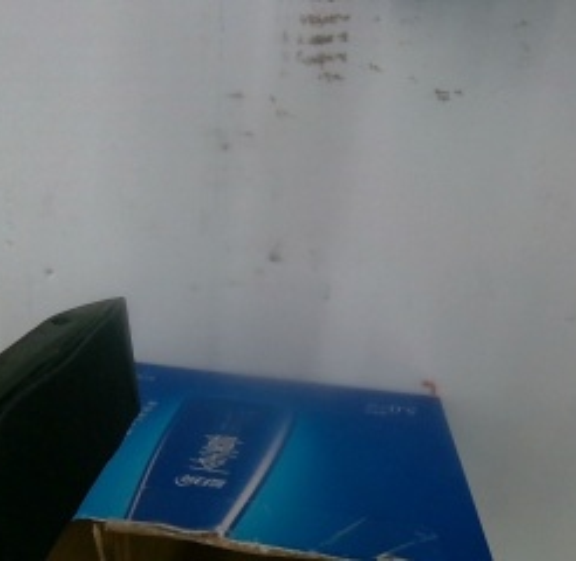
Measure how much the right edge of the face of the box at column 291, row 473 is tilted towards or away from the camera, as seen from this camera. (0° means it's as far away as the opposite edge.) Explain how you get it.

Normal (right, down, forward): [0.08, -0.98, -0.20]
Result: Away by 7 degrees.

